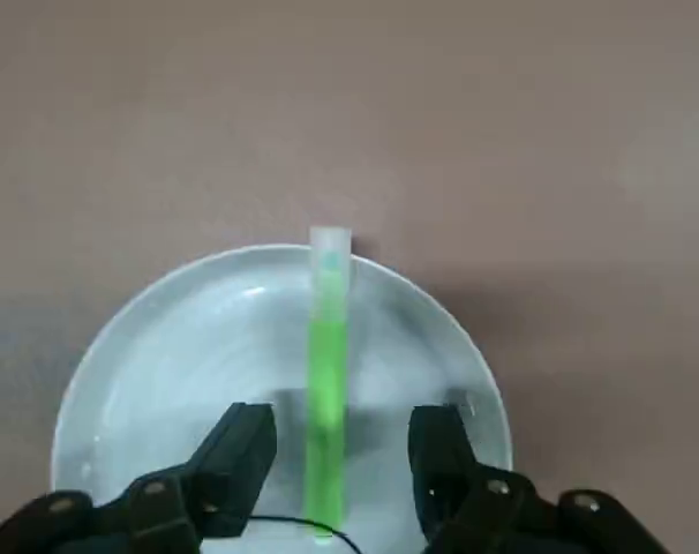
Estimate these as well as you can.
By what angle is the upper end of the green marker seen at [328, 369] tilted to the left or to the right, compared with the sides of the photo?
1 deg to the right
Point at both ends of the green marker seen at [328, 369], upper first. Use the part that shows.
[332, 227] and [324, 528]
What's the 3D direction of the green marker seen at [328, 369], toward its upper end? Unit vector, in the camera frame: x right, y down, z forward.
(0.03, -1.00, -0.03)
